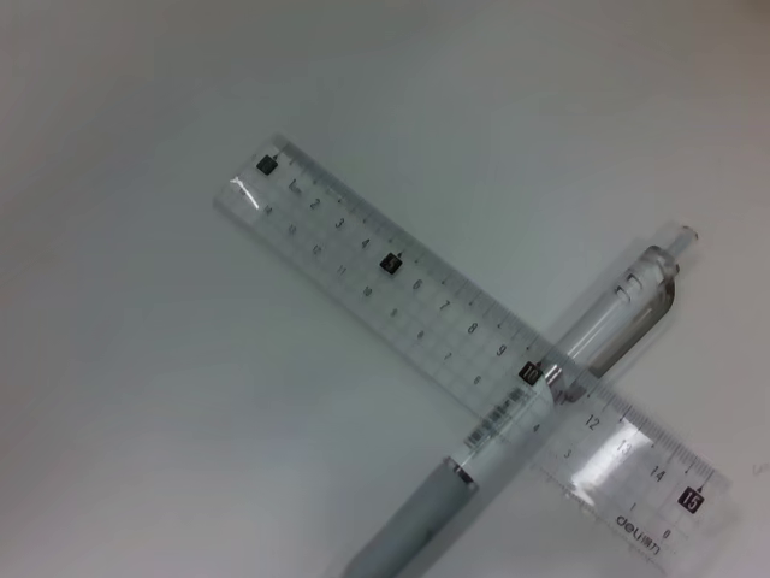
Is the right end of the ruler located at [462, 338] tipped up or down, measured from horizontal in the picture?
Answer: Down
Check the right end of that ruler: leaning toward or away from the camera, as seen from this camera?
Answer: Toward the camera
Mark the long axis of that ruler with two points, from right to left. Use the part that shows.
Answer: [706, 534] and [242, 162]
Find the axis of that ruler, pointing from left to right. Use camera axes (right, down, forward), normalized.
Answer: [0.75, 0.60, -0.27]
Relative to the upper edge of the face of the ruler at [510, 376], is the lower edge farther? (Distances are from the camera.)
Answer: No
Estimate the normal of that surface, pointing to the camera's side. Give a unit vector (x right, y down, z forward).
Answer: [-0.10, -0.30, -0.95]
